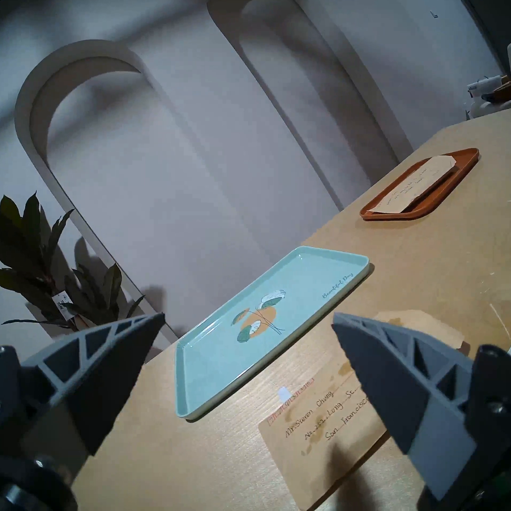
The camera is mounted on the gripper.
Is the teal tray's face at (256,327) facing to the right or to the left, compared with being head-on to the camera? left
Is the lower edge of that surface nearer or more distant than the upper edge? nearer
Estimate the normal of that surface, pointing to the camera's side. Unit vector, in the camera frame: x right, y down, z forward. x=-0.56, y=-0.78, z=-0.27
